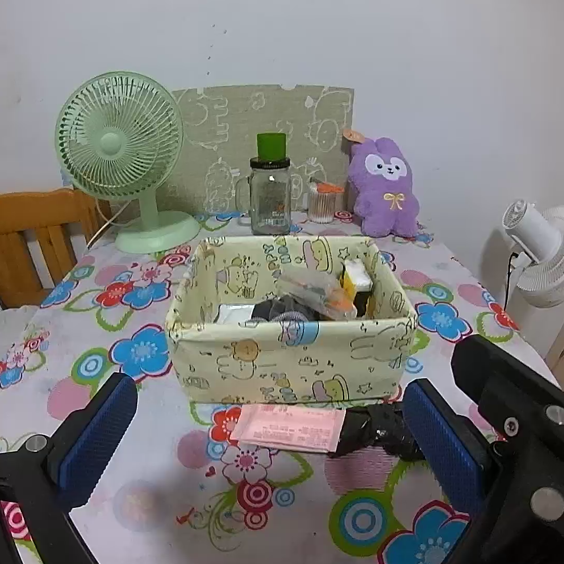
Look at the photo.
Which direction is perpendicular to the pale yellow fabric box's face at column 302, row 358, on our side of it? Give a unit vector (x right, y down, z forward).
x=0.06, y=0.53, z=-0.85
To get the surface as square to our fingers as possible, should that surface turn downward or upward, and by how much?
Turn it up by 17°
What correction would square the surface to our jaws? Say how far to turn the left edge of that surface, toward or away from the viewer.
Turn it away from the viewer by 1°
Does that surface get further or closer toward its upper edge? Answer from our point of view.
Closer
